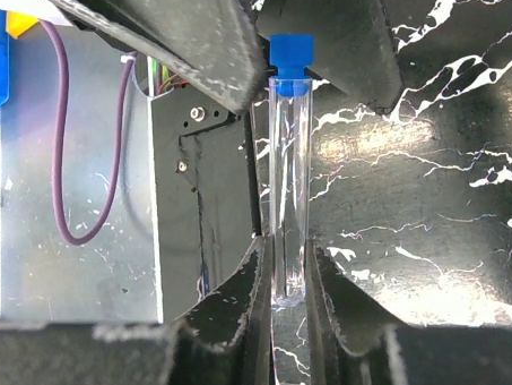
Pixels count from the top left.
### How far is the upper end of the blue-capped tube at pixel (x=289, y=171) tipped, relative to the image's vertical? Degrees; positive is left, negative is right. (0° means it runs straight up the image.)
-1

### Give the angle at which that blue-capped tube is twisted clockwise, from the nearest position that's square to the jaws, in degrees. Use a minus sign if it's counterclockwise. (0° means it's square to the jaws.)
2

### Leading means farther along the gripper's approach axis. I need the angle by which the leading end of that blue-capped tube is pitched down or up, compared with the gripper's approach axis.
62 degrees up

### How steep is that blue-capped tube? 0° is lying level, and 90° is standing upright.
22 degrees

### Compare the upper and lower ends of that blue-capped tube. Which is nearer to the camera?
The upper end

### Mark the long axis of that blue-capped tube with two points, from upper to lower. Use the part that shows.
(x=292, y=34) and (x=287, y=306)

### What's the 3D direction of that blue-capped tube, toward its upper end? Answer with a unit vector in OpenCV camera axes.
(-0.01, -0.93, -0.38)

